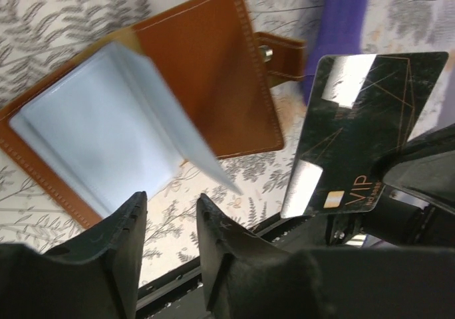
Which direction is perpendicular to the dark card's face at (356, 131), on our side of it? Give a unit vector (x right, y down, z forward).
x=0.24, y=0.54, z=-0.80
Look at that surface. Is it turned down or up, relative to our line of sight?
Down.
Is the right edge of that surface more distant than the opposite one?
Yes.
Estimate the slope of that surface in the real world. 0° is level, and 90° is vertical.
32 degrees.
